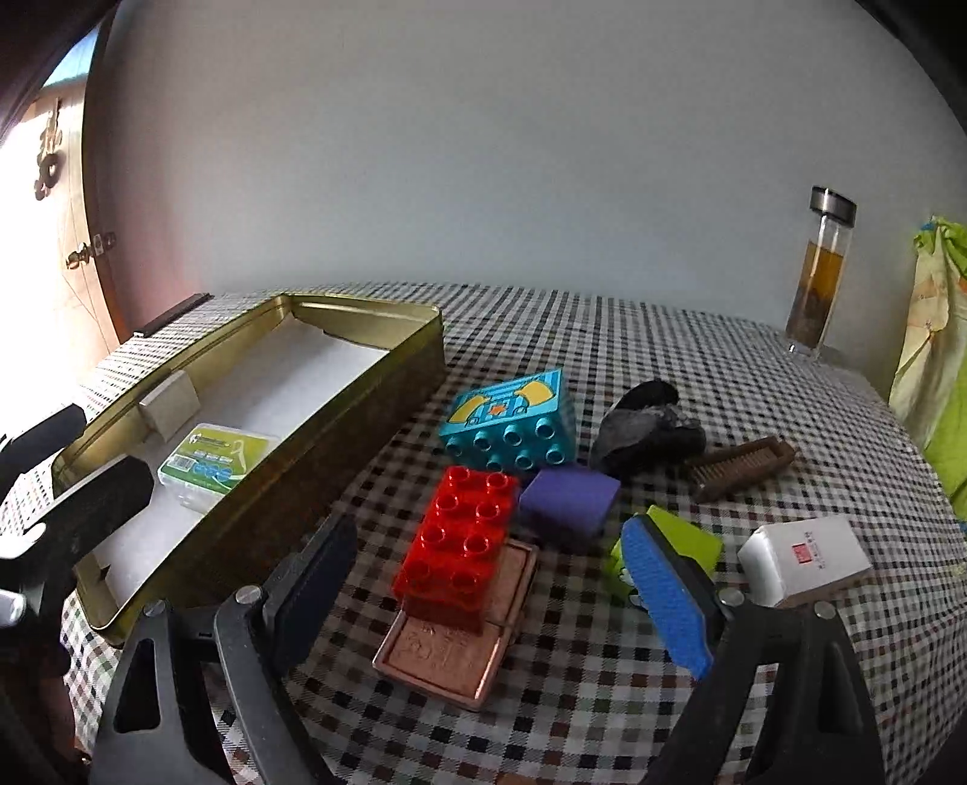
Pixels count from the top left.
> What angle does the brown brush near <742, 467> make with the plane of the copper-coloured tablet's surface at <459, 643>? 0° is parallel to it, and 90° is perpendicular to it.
2°.
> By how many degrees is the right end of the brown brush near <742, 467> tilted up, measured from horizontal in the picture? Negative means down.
20
